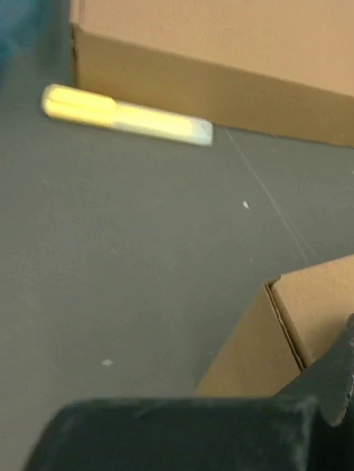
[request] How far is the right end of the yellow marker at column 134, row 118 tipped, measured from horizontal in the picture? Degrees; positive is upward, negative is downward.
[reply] -11
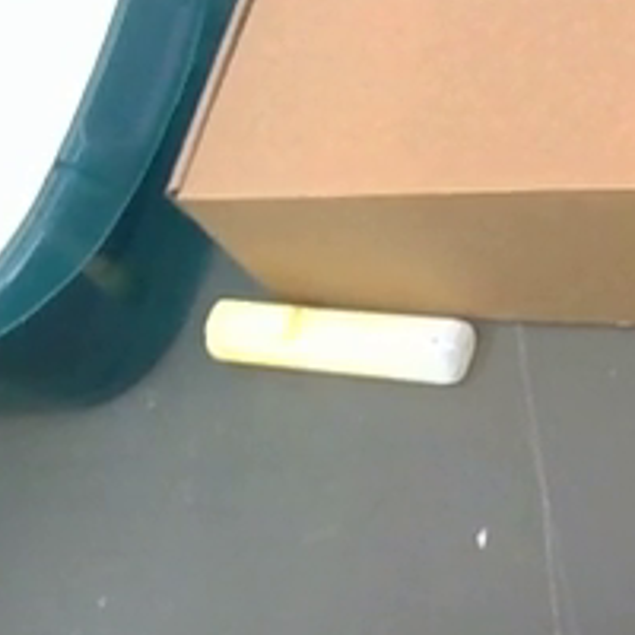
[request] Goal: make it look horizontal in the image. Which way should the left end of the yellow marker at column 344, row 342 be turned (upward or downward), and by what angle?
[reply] turn it downward by 5°
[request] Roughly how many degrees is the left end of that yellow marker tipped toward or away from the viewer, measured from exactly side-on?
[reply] away from the viewer by 40°
